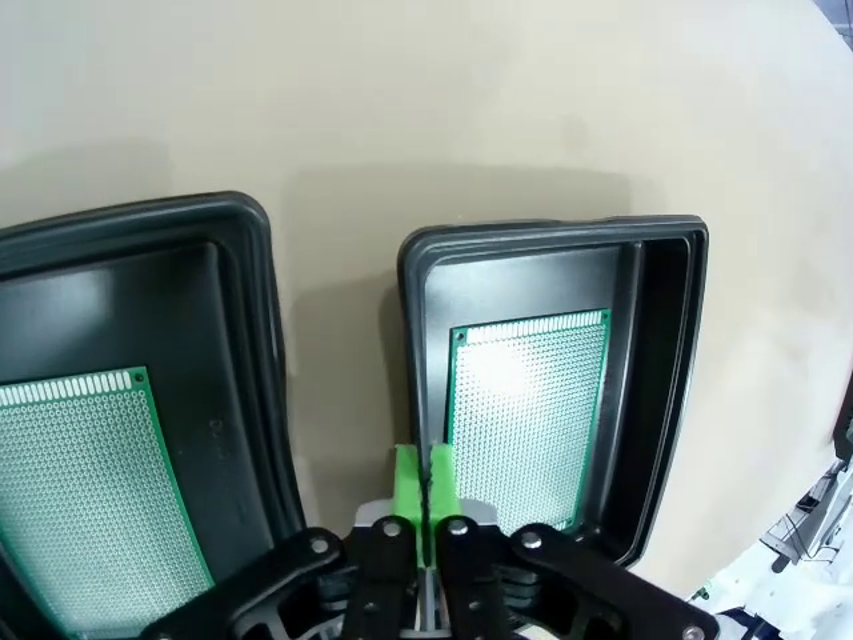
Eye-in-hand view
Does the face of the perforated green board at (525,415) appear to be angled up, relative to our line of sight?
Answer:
Nope.
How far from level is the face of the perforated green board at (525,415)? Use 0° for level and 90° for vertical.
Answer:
3 degrees.
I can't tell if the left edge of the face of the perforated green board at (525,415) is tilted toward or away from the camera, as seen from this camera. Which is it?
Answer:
Toward the camera.
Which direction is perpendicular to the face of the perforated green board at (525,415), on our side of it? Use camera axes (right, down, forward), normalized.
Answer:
(0.38, 0.29, -0.88)
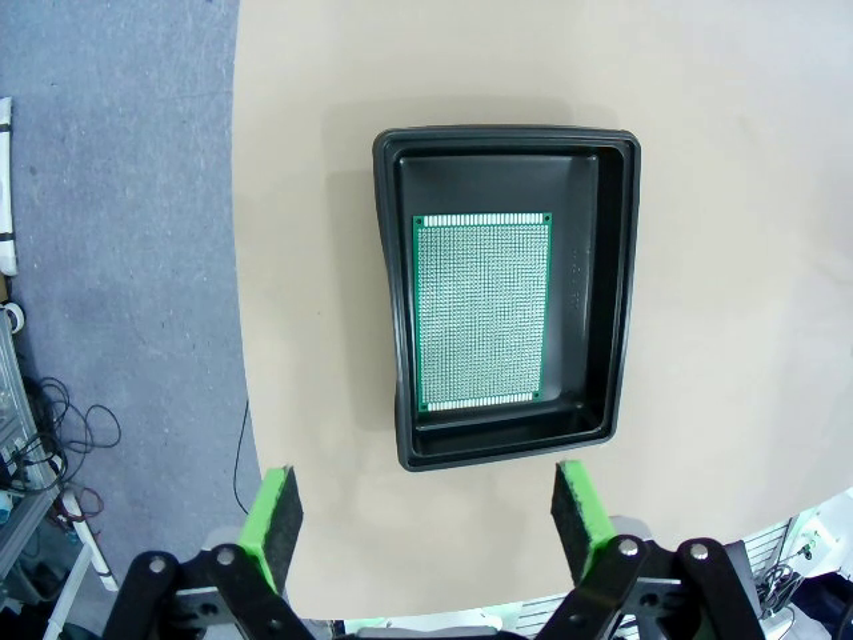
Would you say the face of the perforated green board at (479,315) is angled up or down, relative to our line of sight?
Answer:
Down.
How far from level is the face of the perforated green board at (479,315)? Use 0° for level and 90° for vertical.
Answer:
2 degrees.
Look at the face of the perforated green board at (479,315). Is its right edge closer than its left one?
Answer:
Nope.
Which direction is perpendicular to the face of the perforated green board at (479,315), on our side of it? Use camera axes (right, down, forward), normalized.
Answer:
(0.17, 0.35, -0.92)
